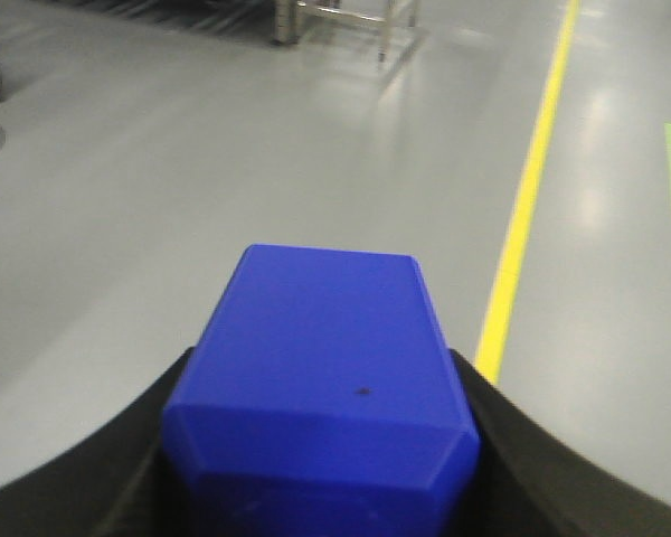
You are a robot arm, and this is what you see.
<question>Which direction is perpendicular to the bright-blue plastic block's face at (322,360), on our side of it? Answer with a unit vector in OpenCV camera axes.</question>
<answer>x=0.07, y=-0.89, z=-0.46</answer>
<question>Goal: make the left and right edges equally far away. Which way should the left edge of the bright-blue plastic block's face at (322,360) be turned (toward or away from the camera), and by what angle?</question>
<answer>Turn it 5 degrees away from the camera.</answer>
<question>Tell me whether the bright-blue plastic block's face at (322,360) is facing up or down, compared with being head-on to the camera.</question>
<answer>Up.</answer>
